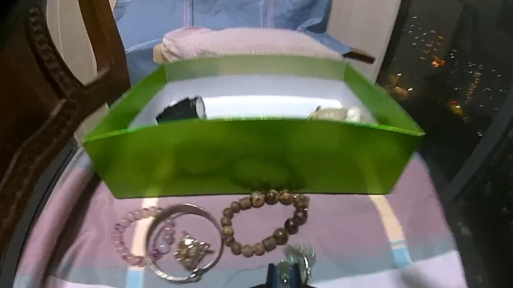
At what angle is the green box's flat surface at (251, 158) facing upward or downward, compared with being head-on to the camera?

40 deg downward.

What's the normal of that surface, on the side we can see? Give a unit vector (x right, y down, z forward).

(-0.01, 0.59, -0.81)

